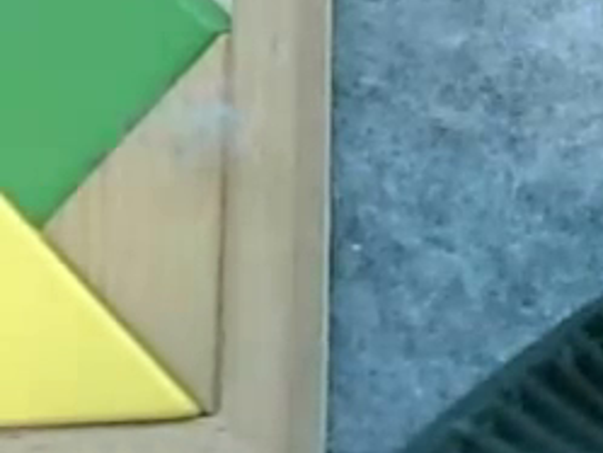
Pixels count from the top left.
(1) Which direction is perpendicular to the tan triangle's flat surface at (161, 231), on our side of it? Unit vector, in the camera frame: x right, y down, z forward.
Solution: [-0.49, -0.07, -0.87]
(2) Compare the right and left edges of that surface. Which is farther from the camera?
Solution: the left edge
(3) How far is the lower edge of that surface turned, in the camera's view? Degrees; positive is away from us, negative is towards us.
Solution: -5
